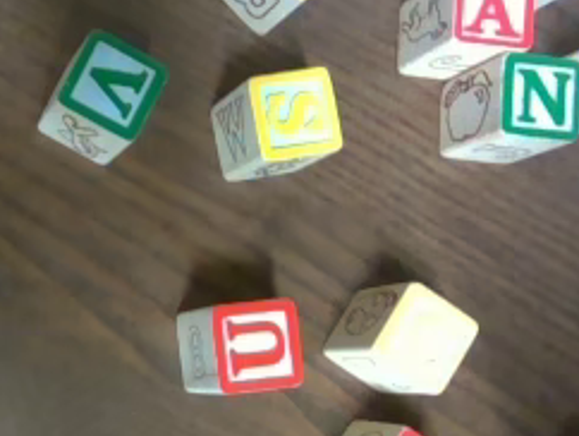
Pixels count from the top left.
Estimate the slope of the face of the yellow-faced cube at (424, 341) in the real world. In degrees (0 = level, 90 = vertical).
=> 5°.
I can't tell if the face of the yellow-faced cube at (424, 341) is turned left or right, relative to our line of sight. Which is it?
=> Right.
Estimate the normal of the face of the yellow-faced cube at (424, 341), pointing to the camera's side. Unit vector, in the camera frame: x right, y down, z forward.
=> x=0.43, y=-0.12, z=-0.89
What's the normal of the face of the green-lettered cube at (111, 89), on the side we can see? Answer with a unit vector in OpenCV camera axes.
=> x=0.47, y=-0.18, z=-0.86
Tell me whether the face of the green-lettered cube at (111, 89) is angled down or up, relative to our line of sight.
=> Up.
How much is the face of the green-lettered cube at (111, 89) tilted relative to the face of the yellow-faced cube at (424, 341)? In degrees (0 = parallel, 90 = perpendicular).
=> 5°.
